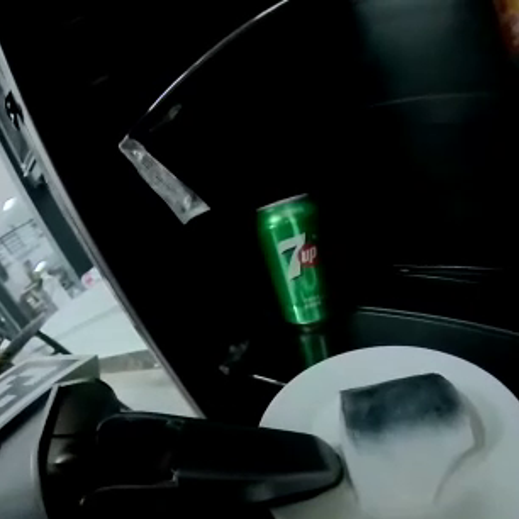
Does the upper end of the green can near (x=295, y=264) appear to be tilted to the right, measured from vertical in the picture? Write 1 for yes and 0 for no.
0
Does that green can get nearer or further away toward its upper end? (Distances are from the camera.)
Nearer
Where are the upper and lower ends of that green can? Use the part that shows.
(x=279, y=200) and (x=308, y=325)
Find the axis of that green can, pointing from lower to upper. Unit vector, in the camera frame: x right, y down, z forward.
x=-0.29, y=-0.94, z=-0.18
